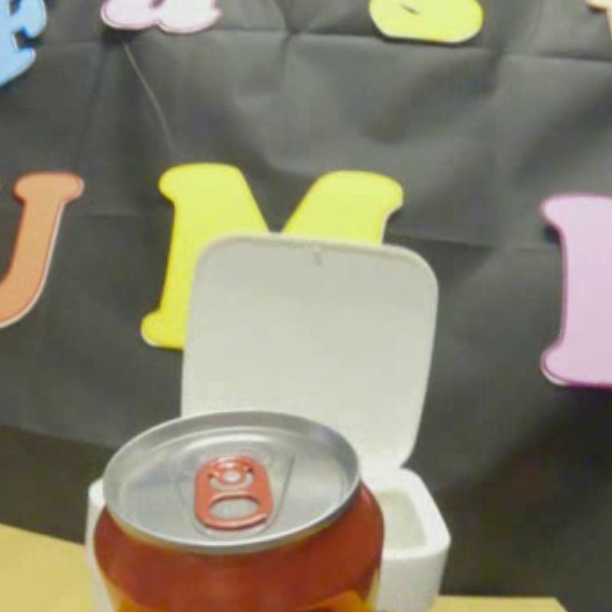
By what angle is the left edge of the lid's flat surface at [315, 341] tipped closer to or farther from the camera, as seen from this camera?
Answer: 6 degrees farther
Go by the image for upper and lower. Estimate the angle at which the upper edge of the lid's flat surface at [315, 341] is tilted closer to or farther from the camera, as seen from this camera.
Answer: 4 degrees closer
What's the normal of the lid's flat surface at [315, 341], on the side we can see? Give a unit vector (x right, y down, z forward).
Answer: [-0.11, 0.01, -0.99]
